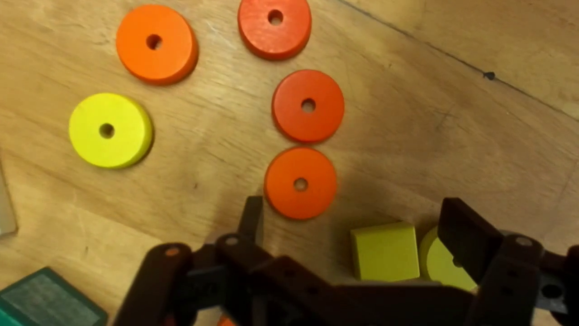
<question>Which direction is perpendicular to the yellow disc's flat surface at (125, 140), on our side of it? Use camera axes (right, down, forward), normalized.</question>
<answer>x=0.08, y=0.04, z=-1.00</answer>
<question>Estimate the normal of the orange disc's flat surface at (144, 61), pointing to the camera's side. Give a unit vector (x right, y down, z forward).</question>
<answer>x=0.08, y=0.03, z=-1.00</answer>
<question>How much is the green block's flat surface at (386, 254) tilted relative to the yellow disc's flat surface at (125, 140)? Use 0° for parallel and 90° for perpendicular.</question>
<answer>3°.</answer>
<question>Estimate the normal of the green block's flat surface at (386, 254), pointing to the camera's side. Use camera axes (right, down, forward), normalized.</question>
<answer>x=0.03, y=0.02, z=-1.00</answer>
